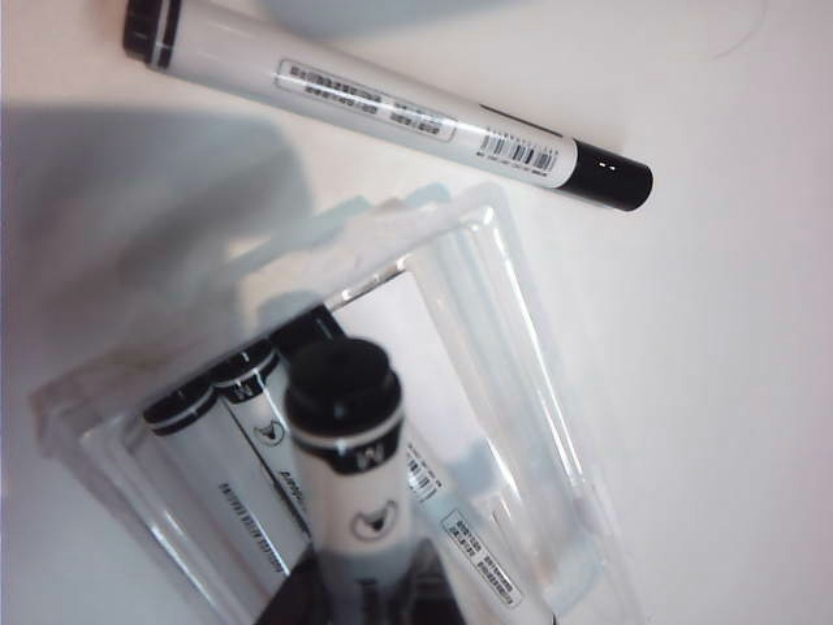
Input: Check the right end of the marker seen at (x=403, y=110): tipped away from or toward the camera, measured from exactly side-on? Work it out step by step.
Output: Ends: right (x=649, y=192); left (x=126, y=17)
Axis, left to right (right, down, forward): (0.87, 0.13, 0.48)
Result: Away from the camera.
